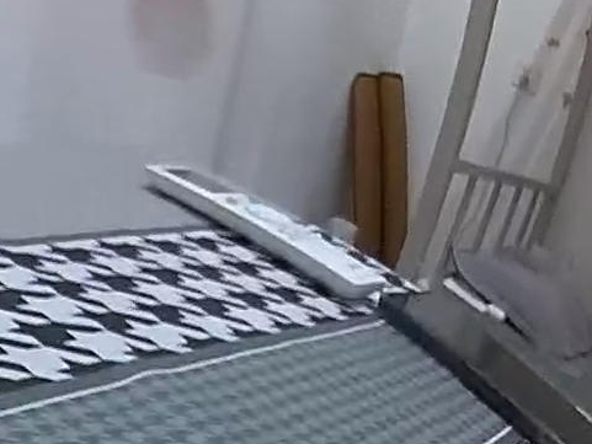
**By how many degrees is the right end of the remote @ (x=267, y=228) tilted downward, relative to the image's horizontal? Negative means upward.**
30

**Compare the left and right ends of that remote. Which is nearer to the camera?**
Right.

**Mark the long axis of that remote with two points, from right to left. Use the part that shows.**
(x=382, y=298) and (x=148, y=166)

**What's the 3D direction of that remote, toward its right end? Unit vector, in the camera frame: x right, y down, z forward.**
(0.79, 0.40, -0.46)

